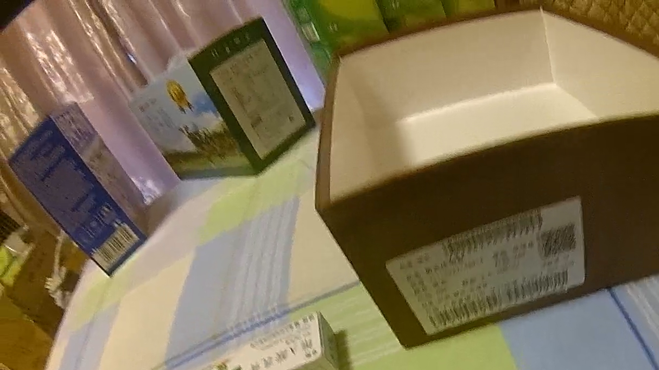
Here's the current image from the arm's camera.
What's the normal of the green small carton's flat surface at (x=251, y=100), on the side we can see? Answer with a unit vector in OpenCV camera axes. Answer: x=0.67, y=0.08, z=-0.73
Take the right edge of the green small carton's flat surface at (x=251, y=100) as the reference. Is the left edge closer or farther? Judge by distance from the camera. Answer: Closer
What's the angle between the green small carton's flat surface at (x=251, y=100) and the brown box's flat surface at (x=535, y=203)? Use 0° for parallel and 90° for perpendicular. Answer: 47 deg
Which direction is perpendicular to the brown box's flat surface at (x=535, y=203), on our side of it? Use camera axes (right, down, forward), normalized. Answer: x=0.00, y=0.48, z=-0.88
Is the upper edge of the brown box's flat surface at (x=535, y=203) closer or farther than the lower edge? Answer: Closer
